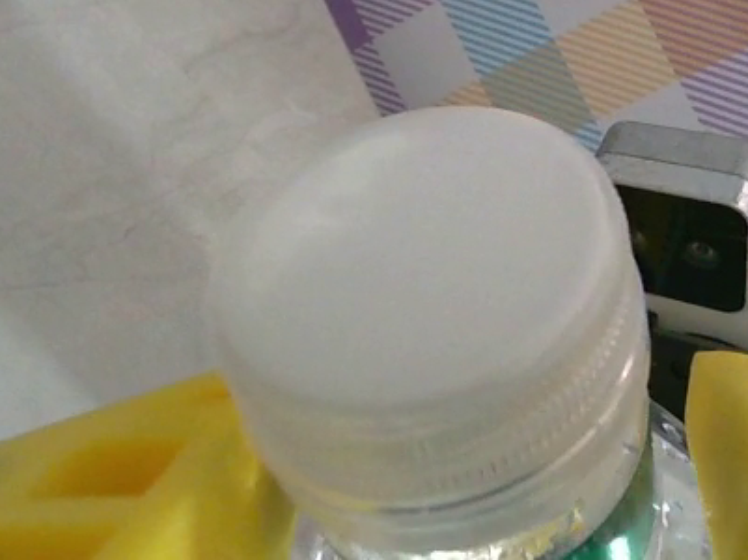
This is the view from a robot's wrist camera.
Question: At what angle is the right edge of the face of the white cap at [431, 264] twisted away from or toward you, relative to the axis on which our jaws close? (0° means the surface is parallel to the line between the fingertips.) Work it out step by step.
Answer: Normal (right, down, forward): x=-0.20, y=-0.53, z=-0.83
Line between the fingertips: x=0.99, y=0.01, z=-0.16
Result: 4° toward me

